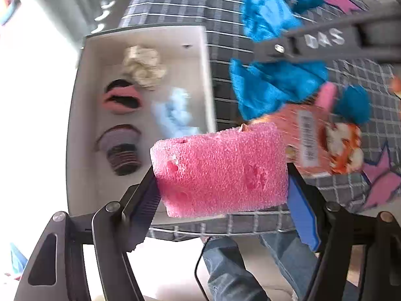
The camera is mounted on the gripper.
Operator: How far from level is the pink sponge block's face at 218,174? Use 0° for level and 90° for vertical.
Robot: 21 degrees
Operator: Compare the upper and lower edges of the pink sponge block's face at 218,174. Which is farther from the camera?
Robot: The lower edge
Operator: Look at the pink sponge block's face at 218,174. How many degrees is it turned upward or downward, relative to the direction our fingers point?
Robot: 14 degrees upward
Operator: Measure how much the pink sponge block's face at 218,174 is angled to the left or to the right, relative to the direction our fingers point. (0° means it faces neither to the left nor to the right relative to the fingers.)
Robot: 1 degree to the left
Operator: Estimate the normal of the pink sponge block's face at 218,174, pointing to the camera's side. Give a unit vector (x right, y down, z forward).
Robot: x=-0.11, y=0.19, z=-0.98
